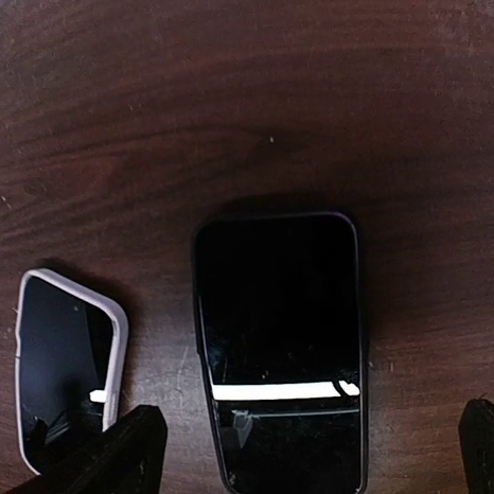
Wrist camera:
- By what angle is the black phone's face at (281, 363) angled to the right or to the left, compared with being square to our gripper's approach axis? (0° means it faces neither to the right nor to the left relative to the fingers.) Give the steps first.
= Normal (right, down, forward): (-0.21, 0.04, -0.98)
Fingers: (0.16, -0.43, 0.89)
Result: 2 degrees left
